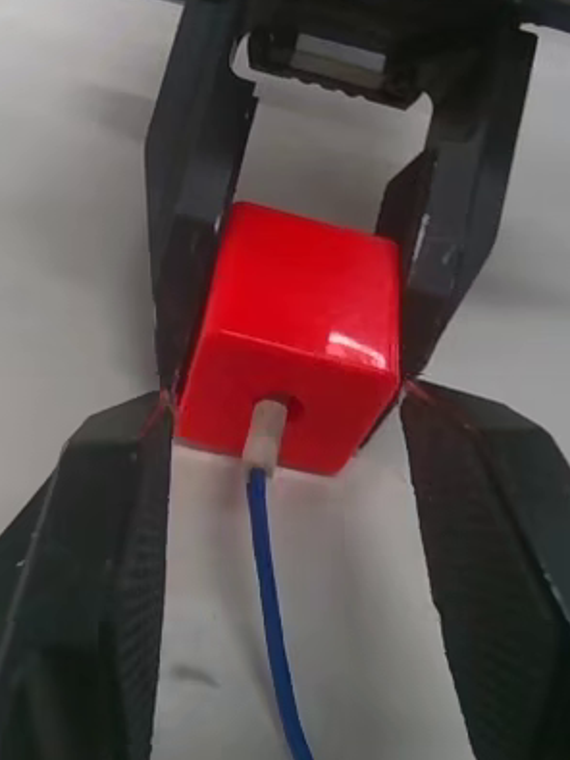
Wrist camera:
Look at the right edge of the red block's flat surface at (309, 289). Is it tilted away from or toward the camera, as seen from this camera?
away
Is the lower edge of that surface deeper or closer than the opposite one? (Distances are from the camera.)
closer
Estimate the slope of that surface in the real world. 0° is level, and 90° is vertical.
2 degrees
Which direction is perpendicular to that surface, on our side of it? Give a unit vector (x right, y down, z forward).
x=0.23, y=-0.54, z=-0.81
